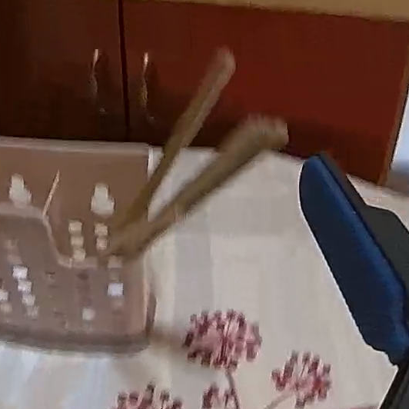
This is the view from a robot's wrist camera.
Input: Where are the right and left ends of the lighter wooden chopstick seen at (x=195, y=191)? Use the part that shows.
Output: (x=278, y=116) and (x=109, y=262)
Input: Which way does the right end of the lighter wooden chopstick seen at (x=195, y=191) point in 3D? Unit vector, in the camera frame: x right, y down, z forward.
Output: [0.49, -0.40, -0.78]
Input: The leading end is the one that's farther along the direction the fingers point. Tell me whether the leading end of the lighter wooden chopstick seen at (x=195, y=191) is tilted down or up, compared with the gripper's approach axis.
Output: Down
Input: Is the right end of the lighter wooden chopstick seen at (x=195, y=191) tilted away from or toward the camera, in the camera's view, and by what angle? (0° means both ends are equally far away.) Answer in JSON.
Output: {"direction": "toward", "degrees": 55}
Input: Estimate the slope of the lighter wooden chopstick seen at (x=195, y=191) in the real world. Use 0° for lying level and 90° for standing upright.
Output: 55°
